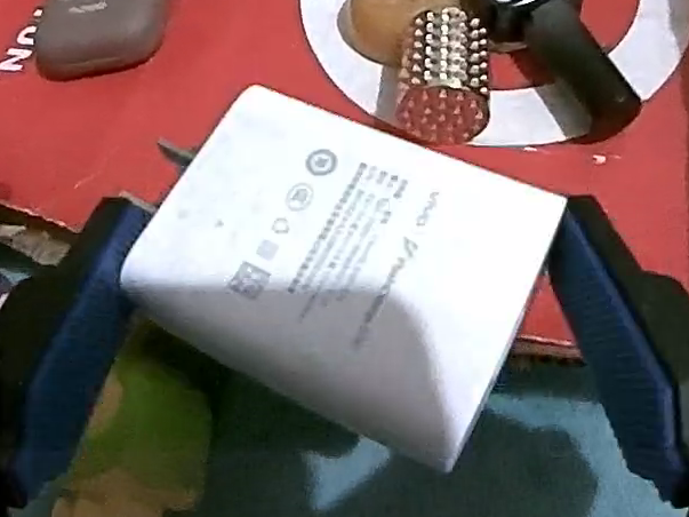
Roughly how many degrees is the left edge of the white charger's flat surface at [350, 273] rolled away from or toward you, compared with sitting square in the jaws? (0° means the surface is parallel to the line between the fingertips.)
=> away from me by 7 degrees
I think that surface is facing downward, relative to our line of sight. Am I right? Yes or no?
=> no
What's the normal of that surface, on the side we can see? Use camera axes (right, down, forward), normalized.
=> x=-0.13, y=-0.36, z=-0.92
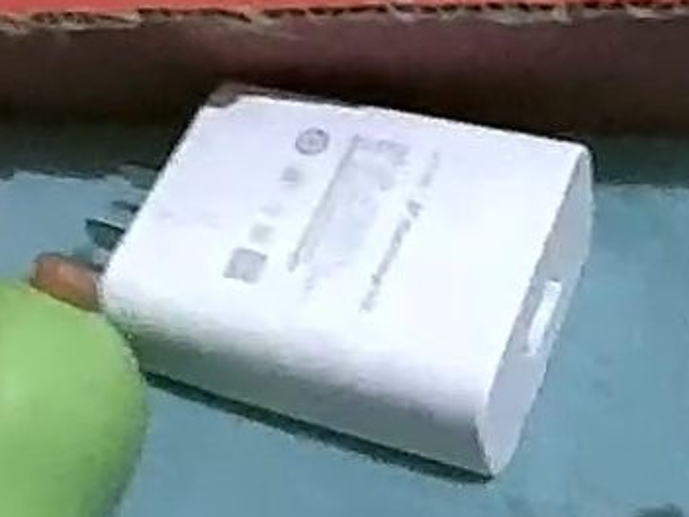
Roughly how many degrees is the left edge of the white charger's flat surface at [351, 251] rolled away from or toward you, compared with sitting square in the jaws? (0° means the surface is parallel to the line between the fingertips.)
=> away from me by 13 degrees
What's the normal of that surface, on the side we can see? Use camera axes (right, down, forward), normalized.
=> x=-0.22, y=-0.54, z=-0.81
